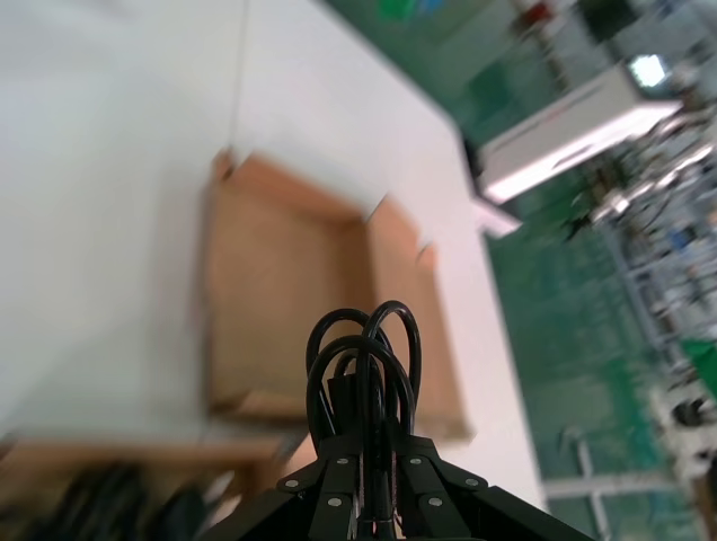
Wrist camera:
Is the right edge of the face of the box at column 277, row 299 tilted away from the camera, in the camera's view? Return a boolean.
True
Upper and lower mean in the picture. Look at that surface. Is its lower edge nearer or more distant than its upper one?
Nearer.
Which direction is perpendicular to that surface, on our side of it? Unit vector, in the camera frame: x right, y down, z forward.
(0.69, -0.37, -0.62)
